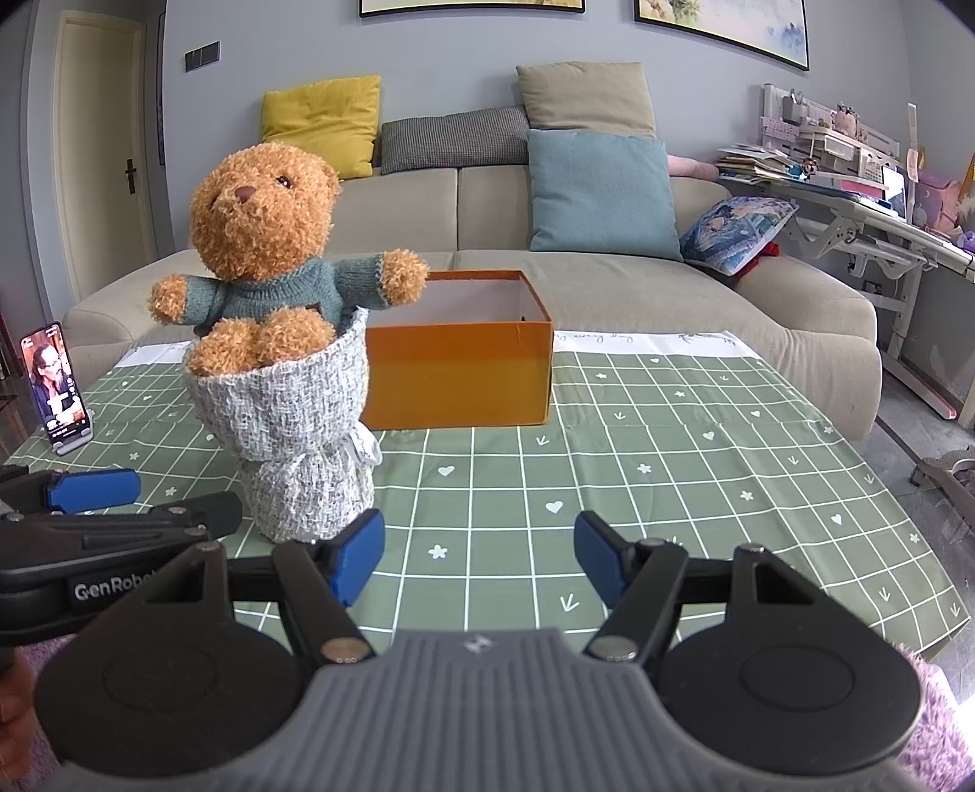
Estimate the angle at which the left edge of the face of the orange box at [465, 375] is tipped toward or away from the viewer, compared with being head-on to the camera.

2 degrees toward

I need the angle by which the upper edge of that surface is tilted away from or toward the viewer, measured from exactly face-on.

27 degrees toward

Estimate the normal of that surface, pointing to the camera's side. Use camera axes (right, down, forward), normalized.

[0.08, 0.49, -0.87]

